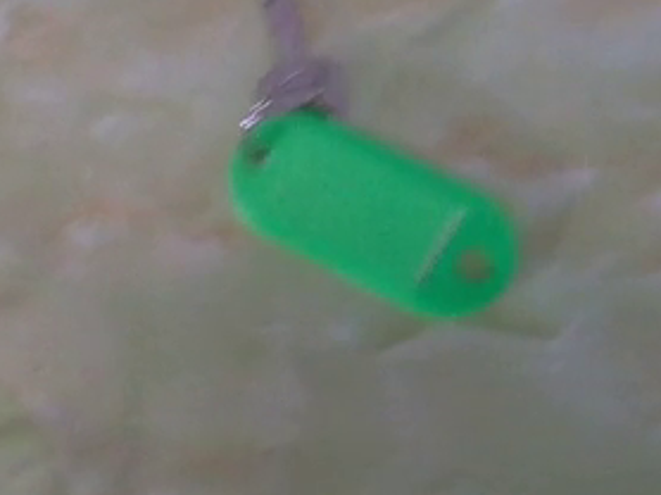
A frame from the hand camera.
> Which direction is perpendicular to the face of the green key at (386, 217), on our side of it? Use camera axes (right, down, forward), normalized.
(0.15, -0.11, -0.98)
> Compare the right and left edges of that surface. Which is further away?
Right.
